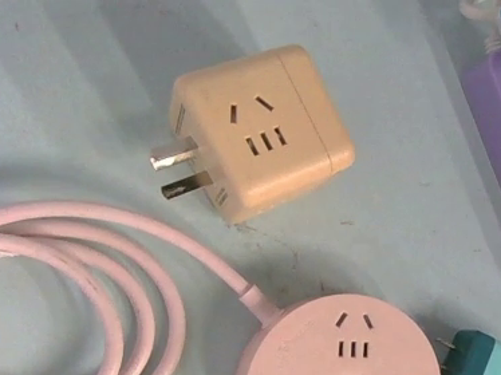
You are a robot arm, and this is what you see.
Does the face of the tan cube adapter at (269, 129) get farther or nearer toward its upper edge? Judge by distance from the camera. farther
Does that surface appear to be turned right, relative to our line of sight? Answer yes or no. yes
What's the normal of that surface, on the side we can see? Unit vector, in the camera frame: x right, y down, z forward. [0.17, -0.22, -0.96]
